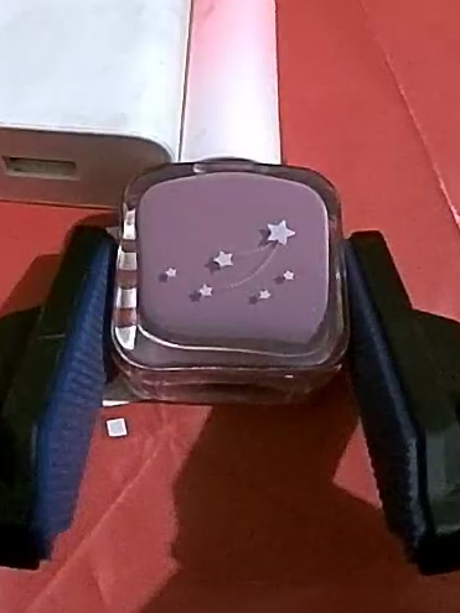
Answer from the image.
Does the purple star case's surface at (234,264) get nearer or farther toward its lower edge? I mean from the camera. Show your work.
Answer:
Normal (right, down, forward): x=0.00, y=-0.28, z=-0.96
Result: Nearer
